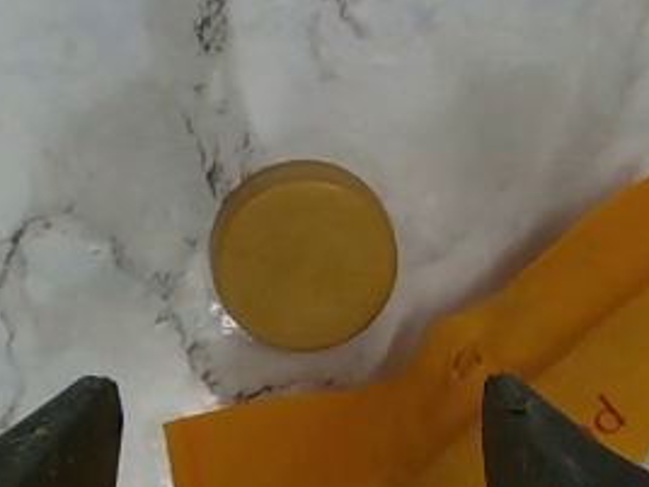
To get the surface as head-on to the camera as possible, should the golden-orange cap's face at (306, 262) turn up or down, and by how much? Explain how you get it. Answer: Normal (right, down, forward): (0.07, 0.25, -0.97)
Result: turn it 15 deg up
